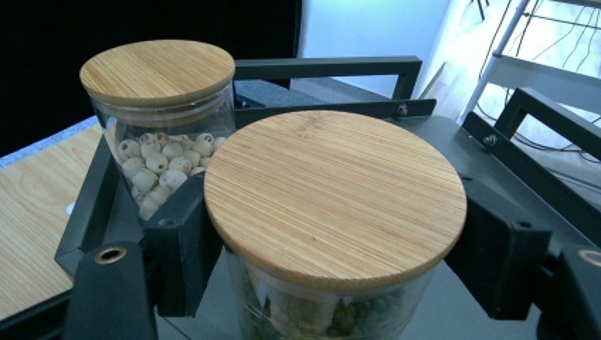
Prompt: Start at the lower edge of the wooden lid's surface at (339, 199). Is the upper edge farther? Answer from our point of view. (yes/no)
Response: yes

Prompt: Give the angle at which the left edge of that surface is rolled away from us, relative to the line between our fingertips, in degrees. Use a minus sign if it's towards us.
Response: 0

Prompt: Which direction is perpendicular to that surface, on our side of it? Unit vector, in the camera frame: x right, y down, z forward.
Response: (0.01, -0.75, -0.66)

